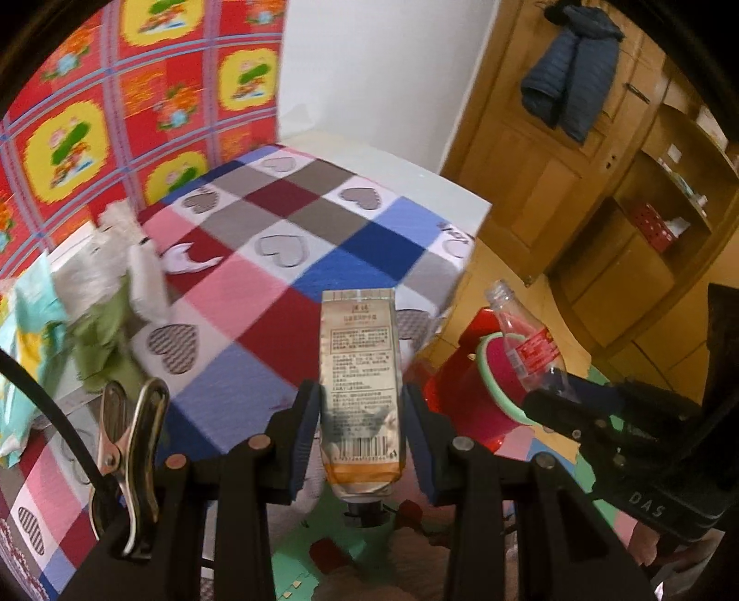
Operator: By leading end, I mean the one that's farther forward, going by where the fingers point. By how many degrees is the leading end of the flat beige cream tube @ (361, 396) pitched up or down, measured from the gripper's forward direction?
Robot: 43° up.
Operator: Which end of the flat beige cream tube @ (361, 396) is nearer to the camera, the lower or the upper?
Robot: Lower.
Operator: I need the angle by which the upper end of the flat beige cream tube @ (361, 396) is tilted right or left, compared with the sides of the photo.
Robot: 1° left.
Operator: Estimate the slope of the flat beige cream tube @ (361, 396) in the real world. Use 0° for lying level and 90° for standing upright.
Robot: 2°.
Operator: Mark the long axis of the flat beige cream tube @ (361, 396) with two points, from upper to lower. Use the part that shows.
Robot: (358, 288) and (364, 503)
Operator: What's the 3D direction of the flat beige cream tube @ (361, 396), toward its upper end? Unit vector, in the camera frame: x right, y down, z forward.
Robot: [-0.04, -0.82, 0.57]
